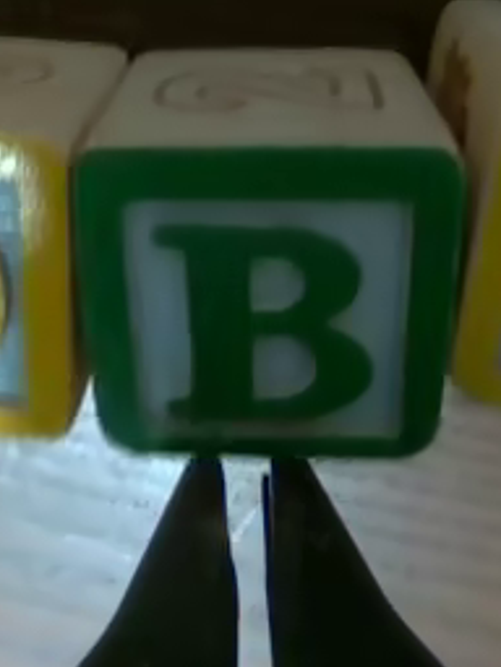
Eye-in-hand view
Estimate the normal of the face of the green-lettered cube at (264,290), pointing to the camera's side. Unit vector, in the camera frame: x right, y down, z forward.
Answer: [-0.03, 0.51, -0.86]
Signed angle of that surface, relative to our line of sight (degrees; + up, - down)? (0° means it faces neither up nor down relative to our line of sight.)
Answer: -27
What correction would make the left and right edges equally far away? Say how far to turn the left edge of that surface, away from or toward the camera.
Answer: turn it toward the camera by 1°
